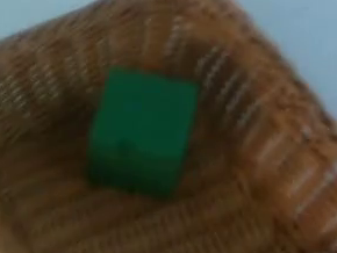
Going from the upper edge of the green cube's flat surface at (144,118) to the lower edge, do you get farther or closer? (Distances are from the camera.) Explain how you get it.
Normal (right, down, forward): [0.11, -0.50, -0.86]
Result: Closer
